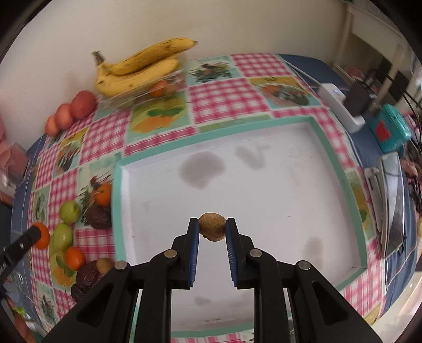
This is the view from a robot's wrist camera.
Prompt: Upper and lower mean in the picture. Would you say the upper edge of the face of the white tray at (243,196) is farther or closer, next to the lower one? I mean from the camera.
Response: Farther

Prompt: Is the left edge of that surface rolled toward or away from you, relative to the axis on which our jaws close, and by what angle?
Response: 7 deg away

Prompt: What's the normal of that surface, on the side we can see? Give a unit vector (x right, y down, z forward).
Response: (-0.11, -0.41, -0.91)

